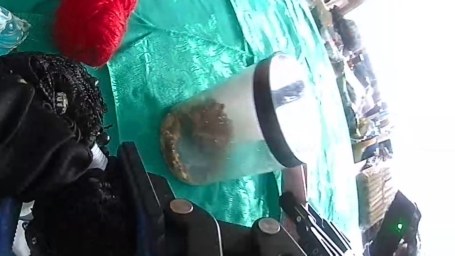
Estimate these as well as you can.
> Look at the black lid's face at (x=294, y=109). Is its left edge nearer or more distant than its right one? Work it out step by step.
Normal (right, down, forward): x=0.73, y=-0.19, z=-0.65
Result: Nearer.
